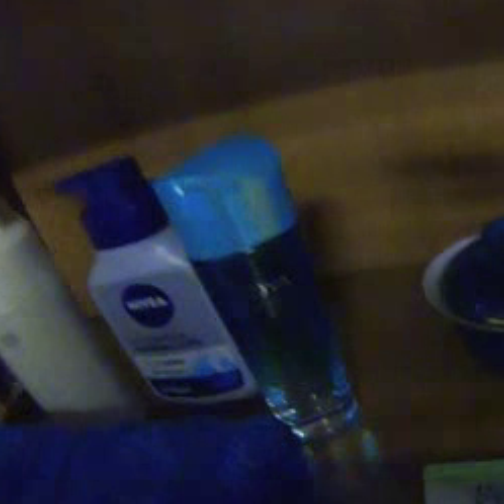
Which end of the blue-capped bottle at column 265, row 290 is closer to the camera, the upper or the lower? the upper end
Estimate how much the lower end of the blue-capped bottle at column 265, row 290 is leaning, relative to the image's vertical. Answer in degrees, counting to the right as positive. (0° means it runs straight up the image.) 22
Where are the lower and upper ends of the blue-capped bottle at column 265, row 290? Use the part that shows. column 329, row 434 and column 210, row 144
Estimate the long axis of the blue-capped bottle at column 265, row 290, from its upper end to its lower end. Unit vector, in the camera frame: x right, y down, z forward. x=0.31, y=0.85, z=0.44
